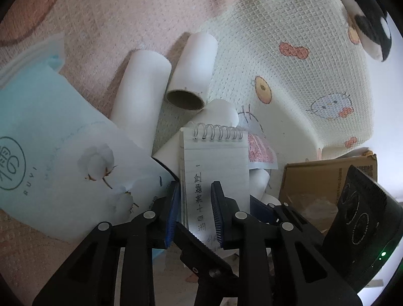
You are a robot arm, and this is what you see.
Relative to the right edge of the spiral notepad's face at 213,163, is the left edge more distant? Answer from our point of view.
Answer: no
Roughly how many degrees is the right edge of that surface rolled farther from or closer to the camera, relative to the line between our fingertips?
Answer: farther by 17°
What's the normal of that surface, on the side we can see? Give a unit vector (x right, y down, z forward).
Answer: x=0.33, y=0.03, z=-0.94
